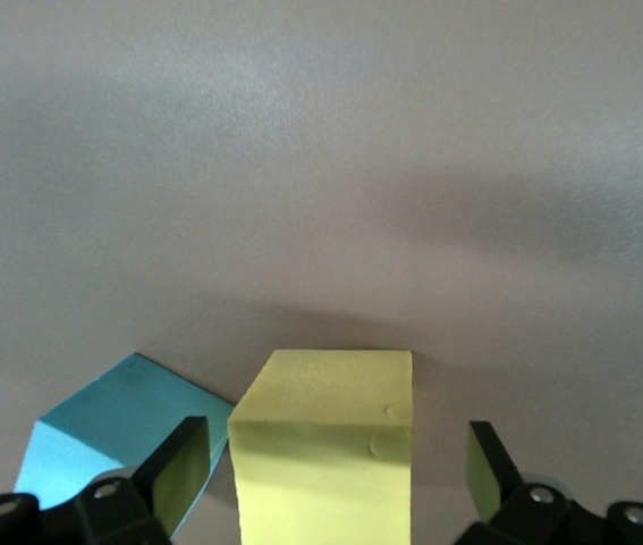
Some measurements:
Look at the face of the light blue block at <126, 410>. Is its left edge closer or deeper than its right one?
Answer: Closer.
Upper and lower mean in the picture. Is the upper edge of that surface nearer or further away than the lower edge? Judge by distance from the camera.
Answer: Further away.
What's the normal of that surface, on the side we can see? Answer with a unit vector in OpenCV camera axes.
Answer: (0.44, -0.83, -0.33)
